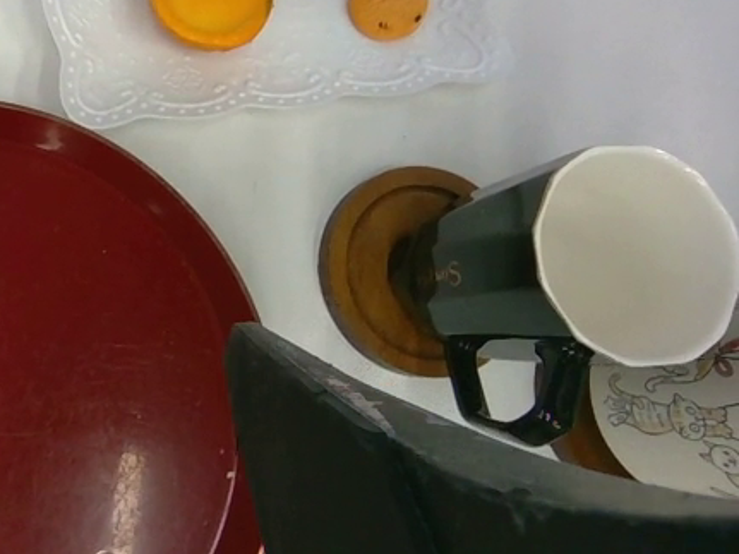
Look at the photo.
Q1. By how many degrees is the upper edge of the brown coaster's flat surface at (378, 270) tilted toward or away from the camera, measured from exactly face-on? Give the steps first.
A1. Normal (right, down, forward): (0.50, -0.12, -0.86)
Result: 9 deg away from the camera

